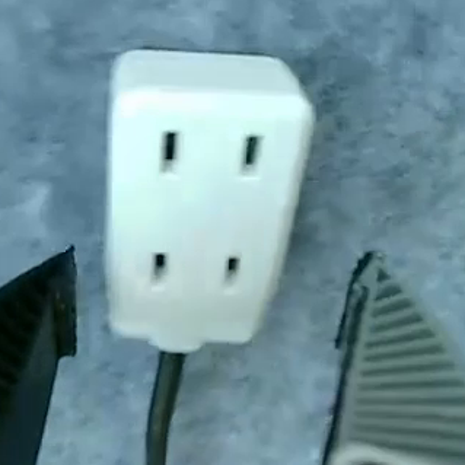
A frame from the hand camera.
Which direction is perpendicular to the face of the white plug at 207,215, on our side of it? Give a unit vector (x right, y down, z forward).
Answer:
(0.14, 0.58, -0.80)
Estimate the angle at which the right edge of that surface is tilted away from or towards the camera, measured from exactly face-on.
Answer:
8° away from the camera
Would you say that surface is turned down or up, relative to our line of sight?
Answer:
down
